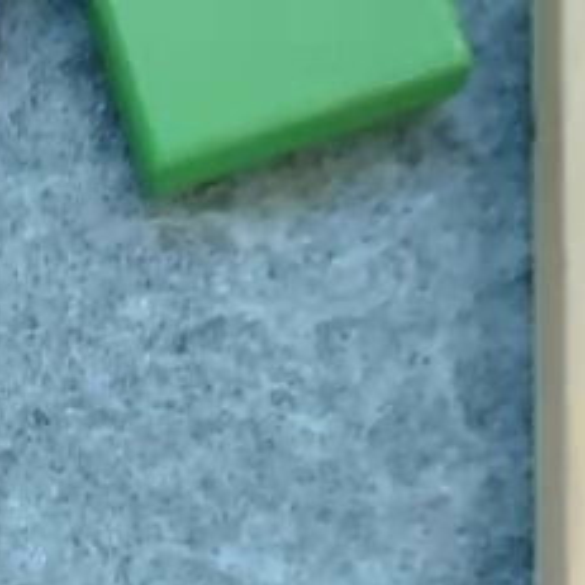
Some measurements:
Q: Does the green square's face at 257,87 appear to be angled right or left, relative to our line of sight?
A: Right
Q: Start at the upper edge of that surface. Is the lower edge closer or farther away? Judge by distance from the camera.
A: Closer
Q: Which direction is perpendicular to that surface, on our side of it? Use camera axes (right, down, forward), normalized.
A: (0.17, -0.28, -0.94)
